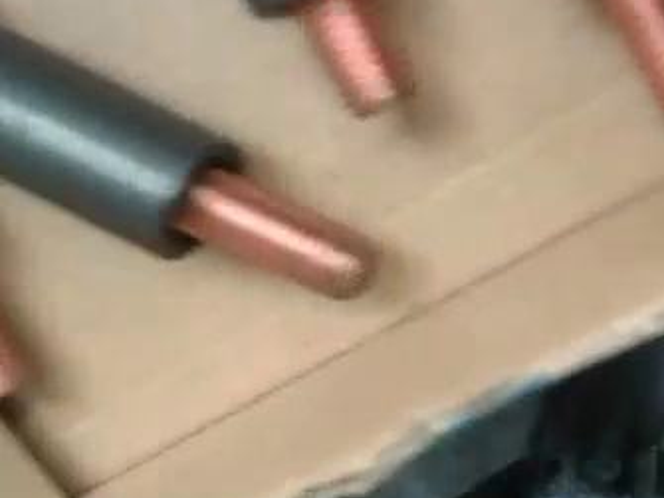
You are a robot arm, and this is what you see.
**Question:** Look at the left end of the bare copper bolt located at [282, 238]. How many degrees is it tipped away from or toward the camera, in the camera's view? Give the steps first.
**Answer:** Ends: left [187, 195]; right [370, 278]
Axis, right to left (right, down, forward): (-0.90, -0.43, 0.12)
Result: 10 degrees away from the camera.

